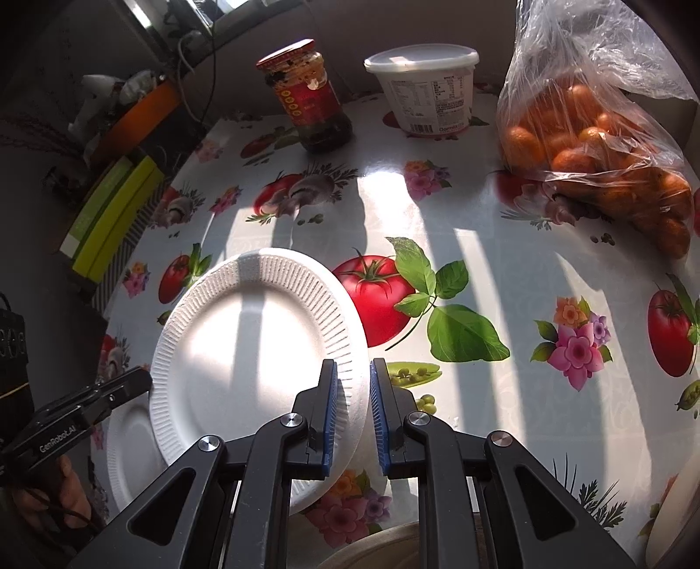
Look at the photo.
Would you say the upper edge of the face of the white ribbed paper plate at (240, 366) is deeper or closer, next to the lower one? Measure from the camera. deeper
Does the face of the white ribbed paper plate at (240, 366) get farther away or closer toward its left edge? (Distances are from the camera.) farther away
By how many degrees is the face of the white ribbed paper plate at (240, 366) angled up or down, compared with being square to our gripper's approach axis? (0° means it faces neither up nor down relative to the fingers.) up by 39°
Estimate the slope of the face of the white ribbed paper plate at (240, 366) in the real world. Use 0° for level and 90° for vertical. 4°
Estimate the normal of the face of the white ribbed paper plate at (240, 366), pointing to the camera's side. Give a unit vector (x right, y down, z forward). [-0.28, -0.44, -0.85]
